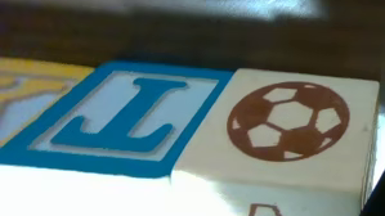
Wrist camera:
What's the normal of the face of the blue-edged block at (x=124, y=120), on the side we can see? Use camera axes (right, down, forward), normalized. [-0.24, -0.71, -0.67]
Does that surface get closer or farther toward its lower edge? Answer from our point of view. Closer
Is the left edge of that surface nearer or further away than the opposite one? Further away
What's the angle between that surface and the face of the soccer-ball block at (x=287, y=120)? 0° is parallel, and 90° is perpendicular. 1 degree
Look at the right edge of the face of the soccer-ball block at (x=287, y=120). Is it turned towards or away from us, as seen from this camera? Towards
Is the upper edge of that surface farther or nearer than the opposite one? Farther
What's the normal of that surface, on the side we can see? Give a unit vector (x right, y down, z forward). [-0.23, -0.70, -0.67]
